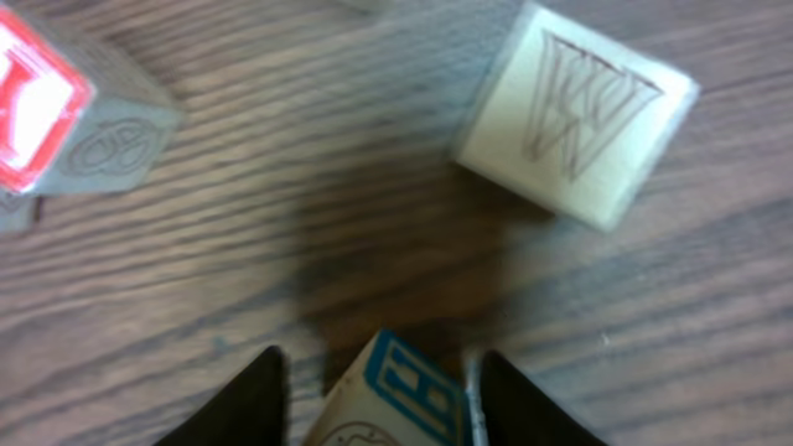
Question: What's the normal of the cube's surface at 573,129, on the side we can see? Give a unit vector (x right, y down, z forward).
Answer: x=-0.16, y=0.17, z=-0.97

